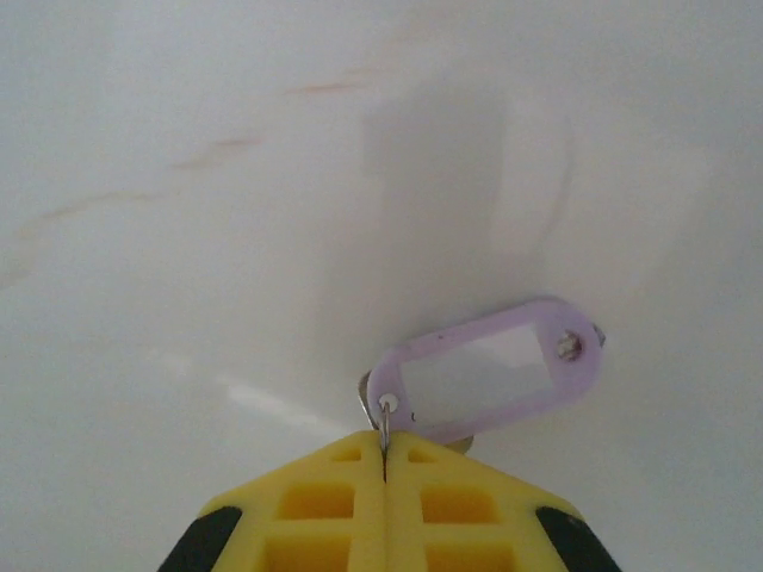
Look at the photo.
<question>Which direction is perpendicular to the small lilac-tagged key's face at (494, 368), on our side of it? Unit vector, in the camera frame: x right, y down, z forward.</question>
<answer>[-0.09, 0.22, -0.97]</answer>
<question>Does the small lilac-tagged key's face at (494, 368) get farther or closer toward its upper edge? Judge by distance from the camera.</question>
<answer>Closer.</answer>
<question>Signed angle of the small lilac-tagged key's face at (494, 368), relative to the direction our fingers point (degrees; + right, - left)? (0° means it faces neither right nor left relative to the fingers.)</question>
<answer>-5</answer>
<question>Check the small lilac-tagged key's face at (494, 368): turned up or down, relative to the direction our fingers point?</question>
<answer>Up.</answer>
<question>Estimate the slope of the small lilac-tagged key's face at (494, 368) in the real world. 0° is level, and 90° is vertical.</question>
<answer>3°.</answer>
